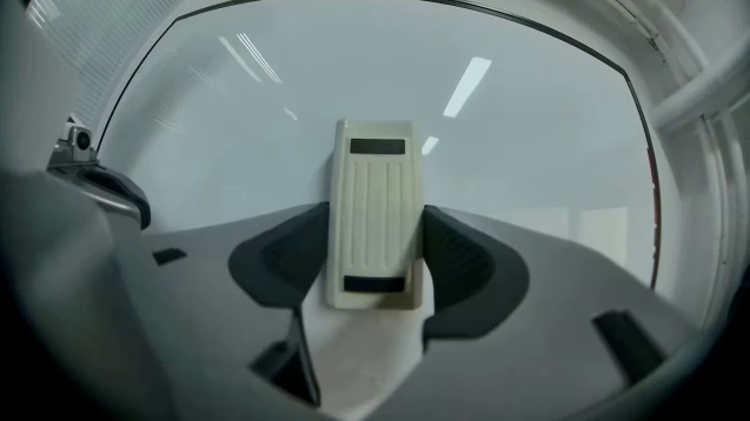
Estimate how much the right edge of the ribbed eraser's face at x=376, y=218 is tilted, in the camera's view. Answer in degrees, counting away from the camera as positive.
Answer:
0
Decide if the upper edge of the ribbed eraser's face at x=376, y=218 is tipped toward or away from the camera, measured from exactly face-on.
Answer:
Toward.
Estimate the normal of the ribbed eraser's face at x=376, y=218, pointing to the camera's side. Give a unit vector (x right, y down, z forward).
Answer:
(0.00, 0.17, -0.98)
